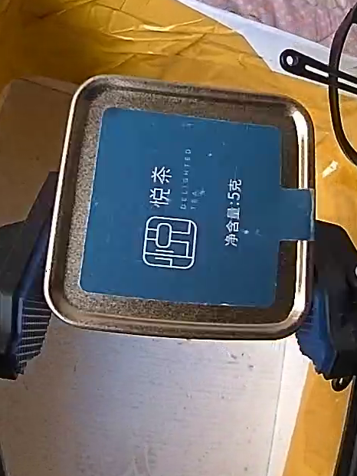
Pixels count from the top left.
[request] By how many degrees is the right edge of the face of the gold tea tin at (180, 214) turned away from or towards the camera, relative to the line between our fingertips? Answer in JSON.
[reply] {"direction": "away", "degrees": 1}
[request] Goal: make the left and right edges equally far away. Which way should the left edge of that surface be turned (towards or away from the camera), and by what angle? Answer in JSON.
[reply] {"turn": "away", "degrees": 4}
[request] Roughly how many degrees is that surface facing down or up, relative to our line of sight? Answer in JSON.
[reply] {"direction": "up", "degrees": 6}
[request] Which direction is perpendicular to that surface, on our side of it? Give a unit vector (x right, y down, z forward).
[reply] (0.06, -0.06, -1.00)
